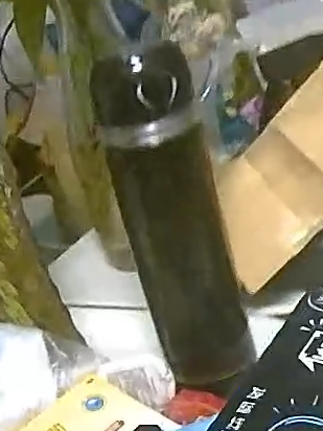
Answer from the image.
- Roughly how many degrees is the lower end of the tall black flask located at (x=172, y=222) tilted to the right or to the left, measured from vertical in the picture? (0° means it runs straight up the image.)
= Right by 15 deg.
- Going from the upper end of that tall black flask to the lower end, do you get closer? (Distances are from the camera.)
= No.
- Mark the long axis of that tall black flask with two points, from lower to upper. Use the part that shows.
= (x=221, y=391) and (x=129, y=51)
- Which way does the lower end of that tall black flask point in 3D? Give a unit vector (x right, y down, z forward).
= [0.25, 0.89, 0.38]
